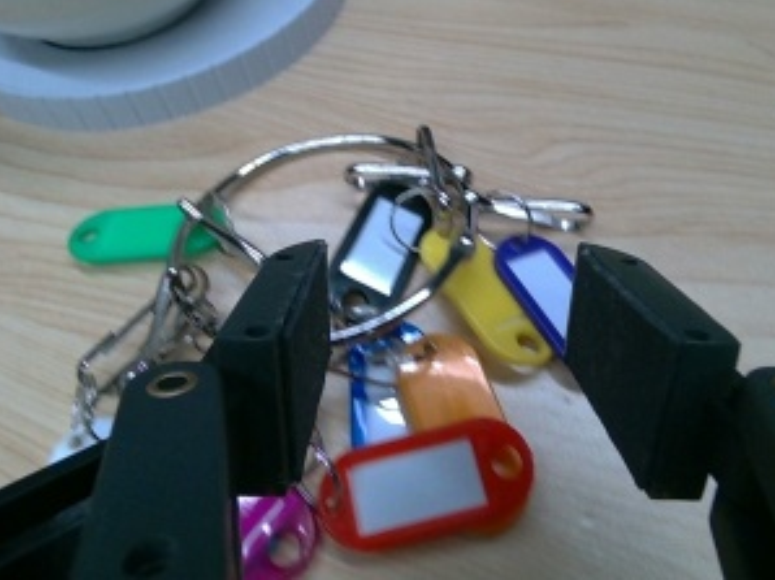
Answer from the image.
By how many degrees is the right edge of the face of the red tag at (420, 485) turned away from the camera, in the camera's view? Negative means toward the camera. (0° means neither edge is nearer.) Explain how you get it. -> Normal (right, down, forward): [-0.08, -0.37, -0.92]
Result: -2
